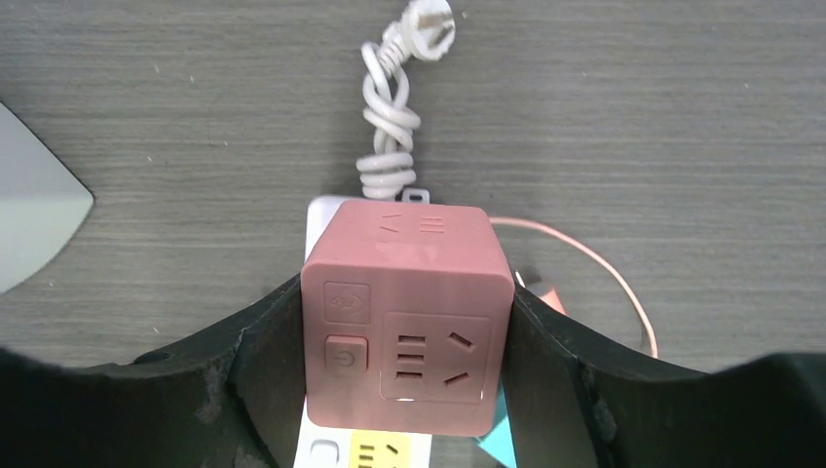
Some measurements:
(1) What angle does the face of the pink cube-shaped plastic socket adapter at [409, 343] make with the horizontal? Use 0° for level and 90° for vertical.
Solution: 9°
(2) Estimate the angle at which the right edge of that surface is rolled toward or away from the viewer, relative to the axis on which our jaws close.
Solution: toward by 1°
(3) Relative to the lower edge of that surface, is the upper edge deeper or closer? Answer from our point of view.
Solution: closer
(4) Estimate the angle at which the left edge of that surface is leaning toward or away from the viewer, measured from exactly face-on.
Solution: away by 2°
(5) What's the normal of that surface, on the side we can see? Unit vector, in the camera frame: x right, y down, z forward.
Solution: x=-0.02, y=0.28, z=-0.96
